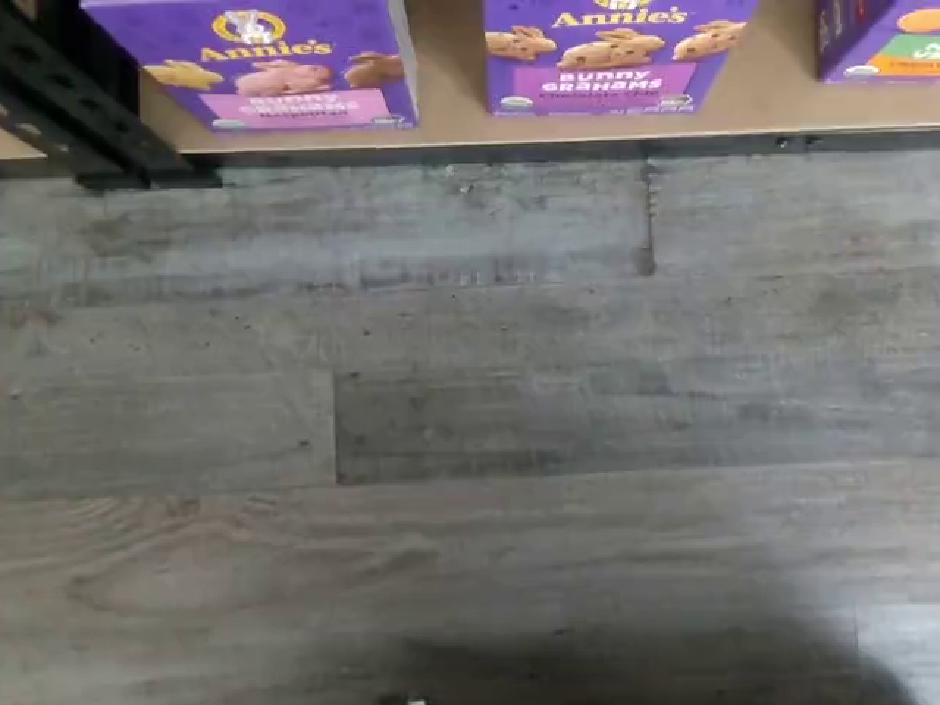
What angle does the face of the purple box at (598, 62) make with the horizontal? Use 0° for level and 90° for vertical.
89°
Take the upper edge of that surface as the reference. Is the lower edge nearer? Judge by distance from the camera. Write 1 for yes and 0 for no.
0
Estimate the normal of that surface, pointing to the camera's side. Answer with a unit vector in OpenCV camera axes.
x=0.01, y=1.00, z=-0.09
